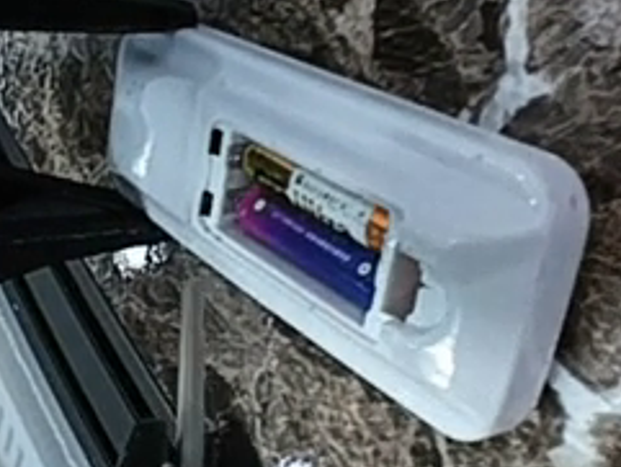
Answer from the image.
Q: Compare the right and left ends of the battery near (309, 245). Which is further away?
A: Left
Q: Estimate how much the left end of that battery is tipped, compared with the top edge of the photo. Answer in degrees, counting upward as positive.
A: 32
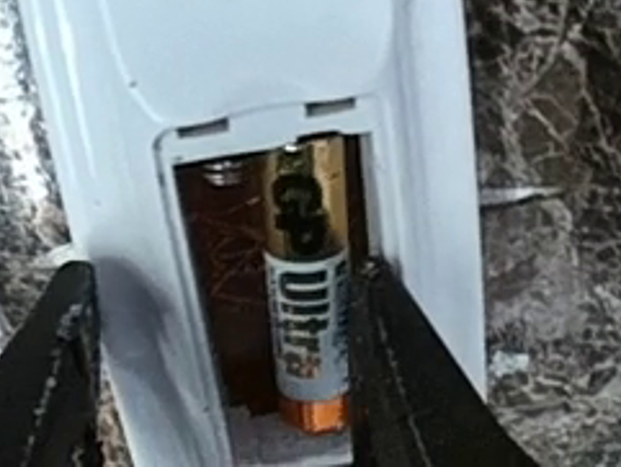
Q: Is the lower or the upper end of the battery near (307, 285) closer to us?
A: Upper
